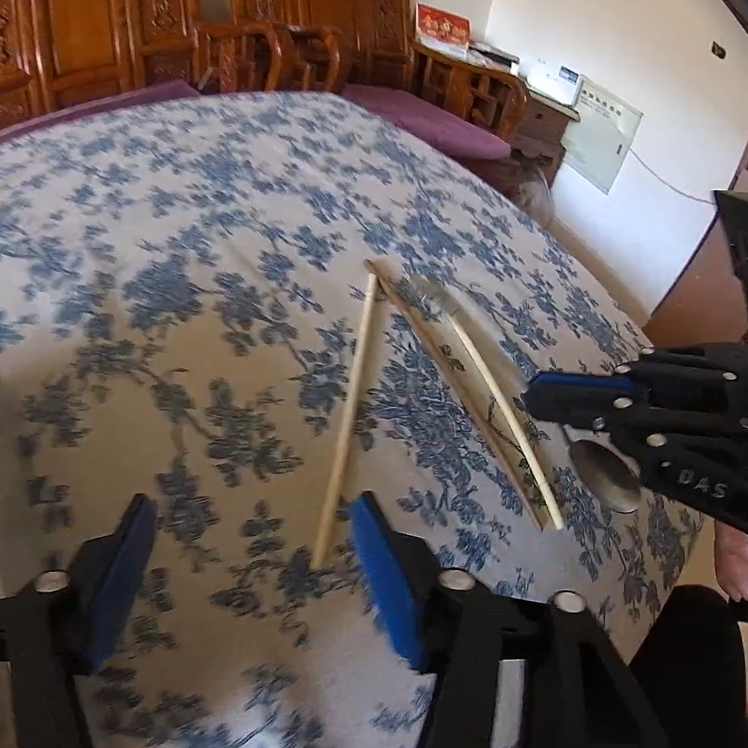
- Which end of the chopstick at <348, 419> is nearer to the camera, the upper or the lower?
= The lower end.
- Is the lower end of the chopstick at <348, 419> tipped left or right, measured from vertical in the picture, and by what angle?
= Left by 11 degrees.
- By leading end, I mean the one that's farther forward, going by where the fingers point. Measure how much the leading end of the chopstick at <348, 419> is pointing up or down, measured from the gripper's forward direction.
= Up by 41 degrees.
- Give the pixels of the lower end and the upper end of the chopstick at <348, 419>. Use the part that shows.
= <313, 568> and <373, 267>
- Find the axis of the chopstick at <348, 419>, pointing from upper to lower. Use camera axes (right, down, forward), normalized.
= [-0.12, 0.76, -0.64]
